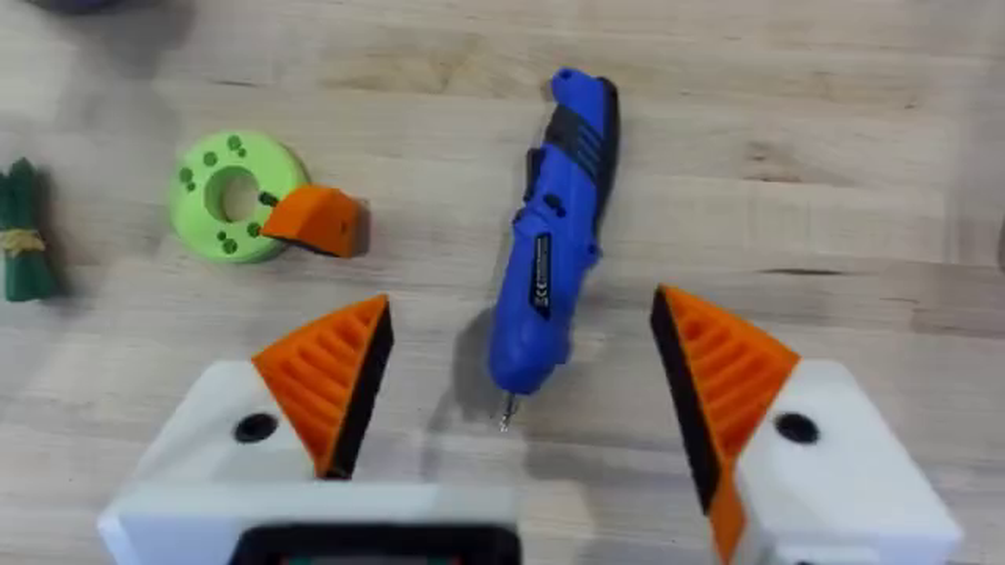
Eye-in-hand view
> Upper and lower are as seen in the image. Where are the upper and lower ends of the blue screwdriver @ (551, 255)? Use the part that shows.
(599, 75) and (505, 429)
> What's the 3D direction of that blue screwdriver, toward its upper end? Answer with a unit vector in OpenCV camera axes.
[0.26, -0.96, 0.10]
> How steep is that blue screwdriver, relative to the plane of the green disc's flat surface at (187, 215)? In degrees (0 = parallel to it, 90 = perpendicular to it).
3°.
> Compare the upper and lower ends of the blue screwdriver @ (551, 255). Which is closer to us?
The lower end.
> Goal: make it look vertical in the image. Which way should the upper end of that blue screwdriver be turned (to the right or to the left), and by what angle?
Turn it 15° to the left.
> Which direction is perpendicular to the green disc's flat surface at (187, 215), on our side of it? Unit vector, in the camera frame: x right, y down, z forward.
[-0.06, -0.07, -1.00]
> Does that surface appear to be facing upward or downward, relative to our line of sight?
Upward.
